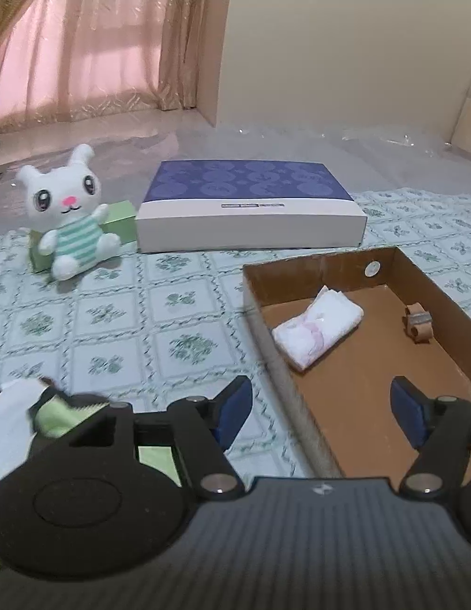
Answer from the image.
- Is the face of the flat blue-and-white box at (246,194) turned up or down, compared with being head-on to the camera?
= up
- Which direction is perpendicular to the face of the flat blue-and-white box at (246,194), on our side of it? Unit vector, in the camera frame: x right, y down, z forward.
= x=0.00, y=-0.75, z=-0.66
